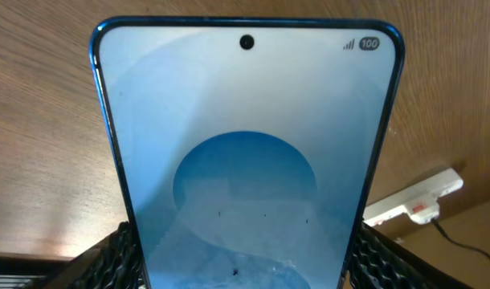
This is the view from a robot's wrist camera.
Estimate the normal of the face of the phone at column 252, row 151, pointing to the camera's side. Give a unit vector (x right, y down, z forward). [-0.01, 0.40, -0.92]
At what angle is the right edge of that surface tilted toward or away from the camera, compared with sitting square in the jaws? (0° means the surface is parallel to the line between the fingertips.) 0 degrees
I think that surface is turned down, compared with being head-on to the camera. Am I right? Yes
